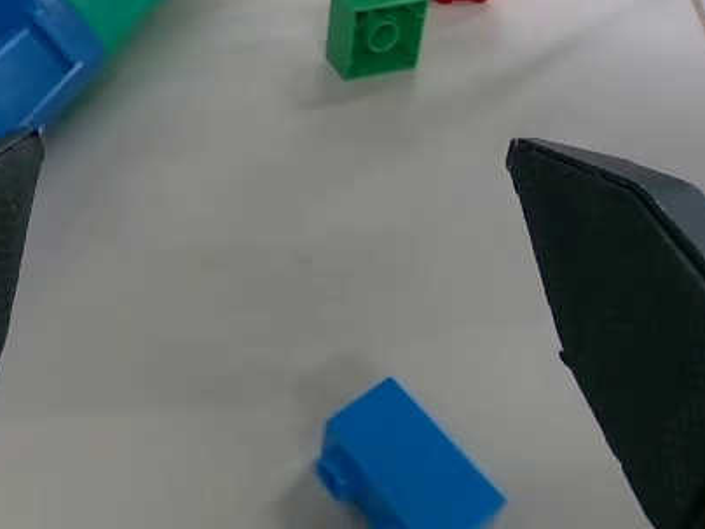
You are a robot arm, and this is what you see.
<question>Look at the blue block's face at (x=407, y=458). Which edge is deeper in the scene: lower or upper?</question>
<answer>Upper.</answer>
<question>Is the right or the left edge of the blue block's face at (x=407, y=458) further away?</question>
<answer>Right.</answer>
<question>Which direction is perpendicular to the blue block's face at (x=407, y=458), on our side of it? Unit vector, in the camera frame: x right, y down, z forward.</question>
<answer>x=0.11, y=-0.57, z=-0.81</answer>
